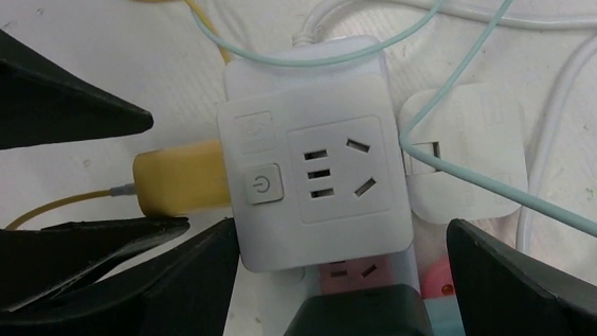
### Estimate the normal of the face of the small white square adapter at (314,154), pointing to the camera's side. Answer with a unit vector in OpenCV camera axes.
x=-0.23, y=0.00, z=-0.97

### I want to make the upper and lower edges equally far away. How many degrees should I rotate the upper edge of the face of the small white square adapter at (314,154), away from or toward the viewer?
turn it 2° toward the viewer

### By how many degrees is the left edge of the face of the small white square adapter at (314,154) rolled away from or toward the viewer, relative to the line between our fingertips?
6° away

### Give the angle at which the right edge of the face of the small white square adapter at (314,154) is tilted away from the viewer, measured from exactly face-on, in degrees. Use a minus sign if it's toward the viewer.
-11

